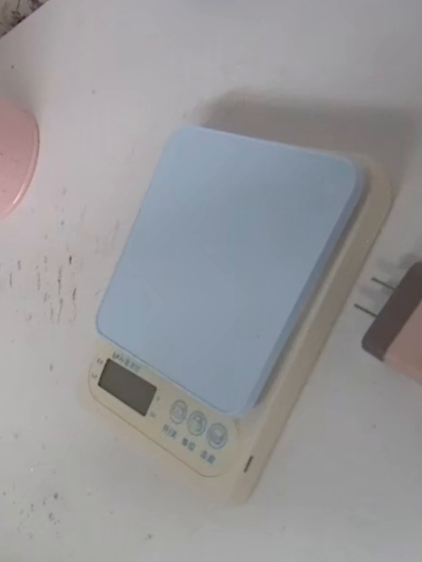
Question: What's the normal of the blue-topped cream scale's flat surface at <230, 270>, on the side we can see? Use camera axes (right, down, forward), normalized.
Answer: (-0.55, -0.24, -0.80)

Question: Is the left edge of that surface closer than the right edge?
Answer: No.

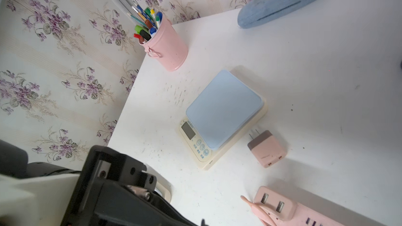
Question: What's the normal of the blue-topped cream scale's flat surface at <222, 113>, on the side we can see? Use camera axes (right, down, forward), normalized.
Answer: (-0.50, -0.40, -0.77)

